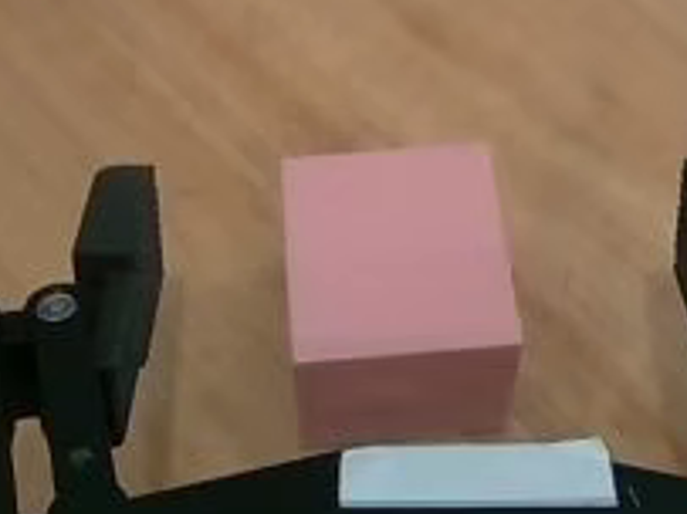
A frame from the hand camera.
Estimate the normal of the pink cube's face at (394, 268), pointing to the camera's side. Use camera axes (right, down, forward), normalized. x=-0.02, y=-0.43, z=-0.90
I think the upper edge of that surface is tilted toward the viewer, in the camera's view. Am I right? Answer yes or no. No
